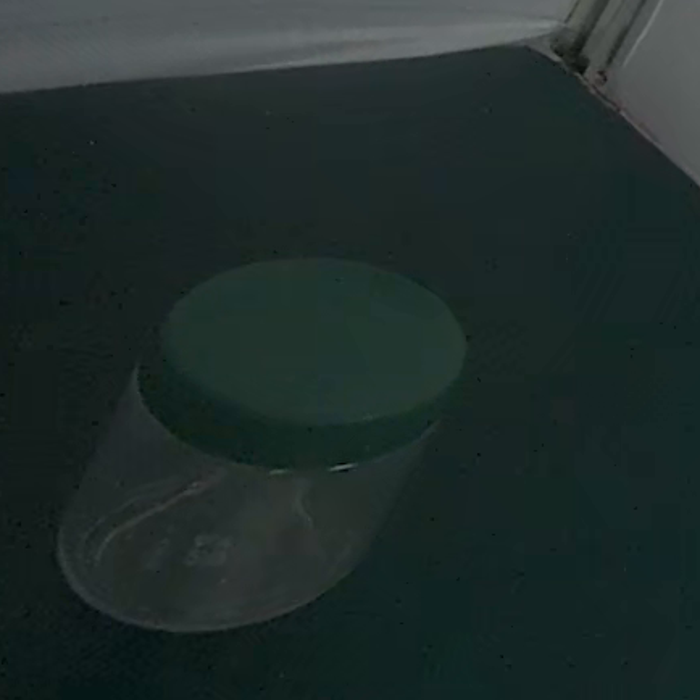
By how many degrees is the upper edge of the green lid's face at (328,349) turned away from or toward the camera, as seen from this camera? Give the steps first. Normal (right, down, forward): (0.25, -0.66, -0.71)
Result: away by 43 degrees
